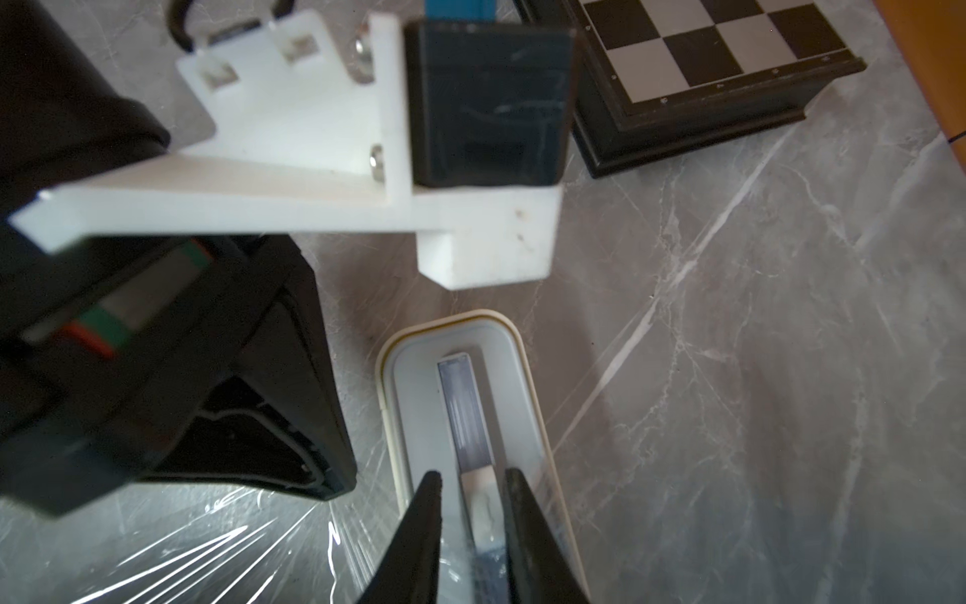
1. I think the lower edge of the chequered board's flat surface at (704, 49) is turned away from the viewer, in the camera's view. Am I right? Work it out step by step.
Normal (right, down, forward): x=0.07, y=-0.27, z=-0.96
Result: No
